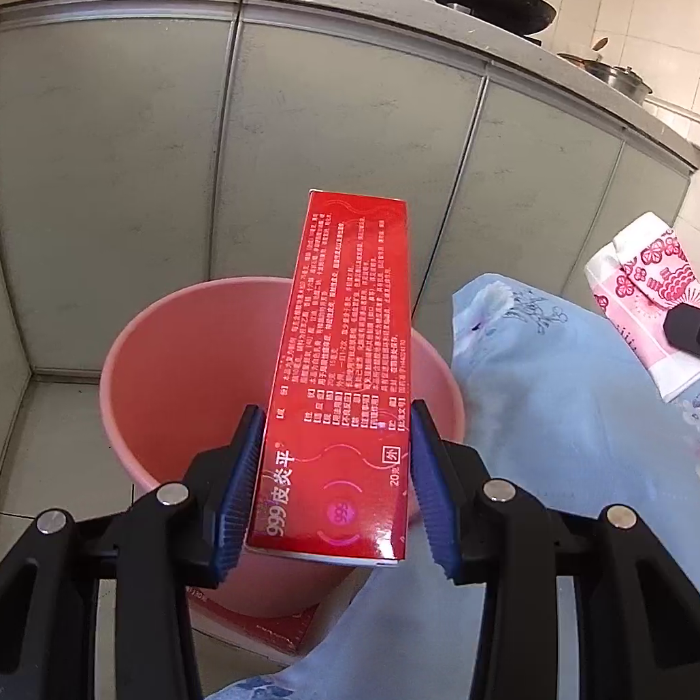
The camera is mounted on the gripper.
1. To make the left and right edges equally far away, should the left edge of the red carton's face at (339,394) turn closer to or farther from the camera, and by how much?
turn it 4° farther from the camera
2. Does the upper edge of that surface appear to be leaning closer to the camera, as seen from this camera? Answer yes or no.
no
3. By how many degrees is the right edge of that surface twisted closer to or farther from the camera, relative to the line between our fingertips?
3° farther from the camera
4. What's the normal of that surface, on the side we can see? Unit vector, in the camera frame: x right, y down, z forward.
x=0.09, y=-0.50, z=-0.86
